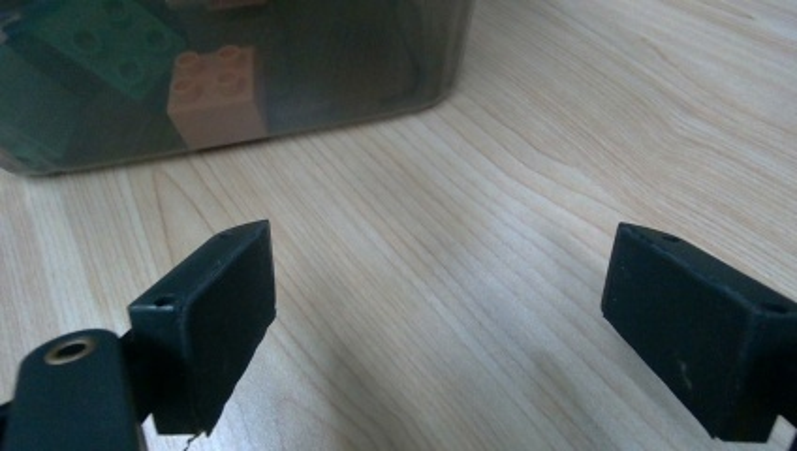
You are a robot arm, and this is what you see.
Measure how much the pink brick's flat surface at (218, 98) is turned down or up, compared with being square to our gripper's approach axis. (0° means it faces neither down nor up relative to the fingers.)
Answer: 37° down
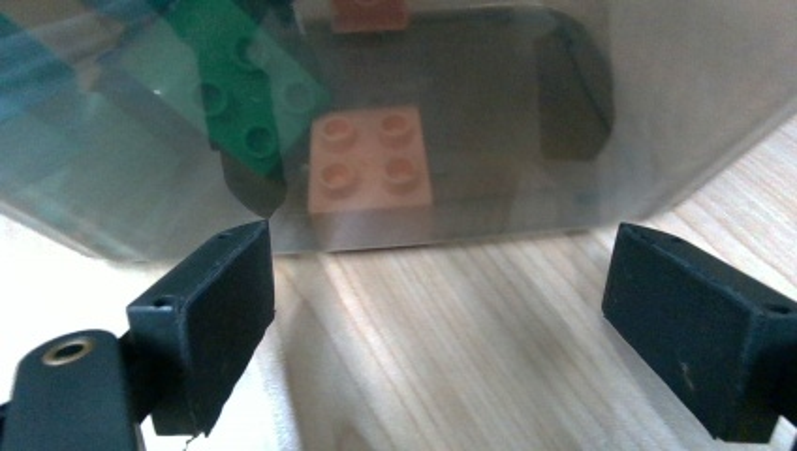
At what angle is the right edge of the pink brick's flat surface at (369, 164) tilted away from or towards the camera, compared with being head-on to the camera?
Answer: 3° away
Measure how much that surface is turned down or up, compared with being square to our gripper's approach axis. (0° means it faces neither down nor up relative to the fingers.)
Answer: 40° down
